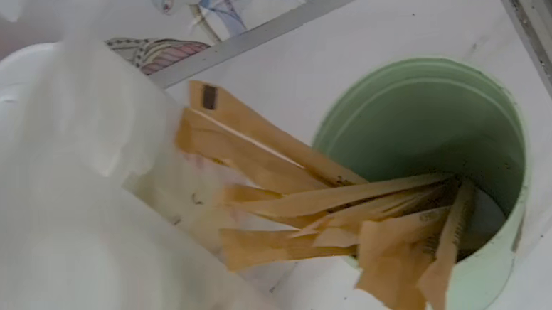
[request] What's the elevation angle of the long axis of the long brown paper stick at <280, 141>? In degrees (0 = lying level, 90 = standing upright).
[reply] 61°
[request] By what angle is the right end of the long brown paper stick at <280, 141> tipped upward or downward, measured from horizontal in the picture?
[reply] Down by 30°
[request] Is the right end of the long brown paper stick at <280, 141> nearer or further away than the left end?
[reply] Further away
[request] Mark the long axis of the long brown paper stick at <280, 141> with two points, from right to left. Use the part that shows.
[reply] <361, 189> and <187, 87>
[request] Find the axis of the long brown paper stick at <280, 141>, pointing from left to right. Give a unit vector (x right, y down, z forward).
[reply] (0.78, 0.39, 0.49)
